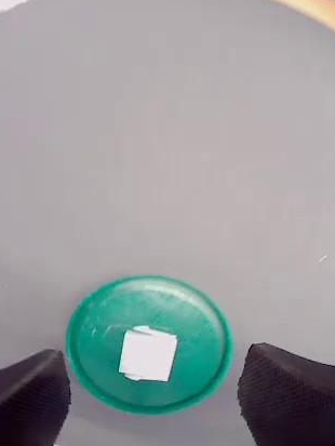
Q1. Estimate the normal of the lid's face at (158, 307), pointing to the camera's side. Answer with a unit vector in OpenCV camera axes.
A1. [-0.03, -0.10, -0.99]

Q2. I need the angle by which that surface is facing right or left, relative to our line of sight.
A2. Left by 3°.

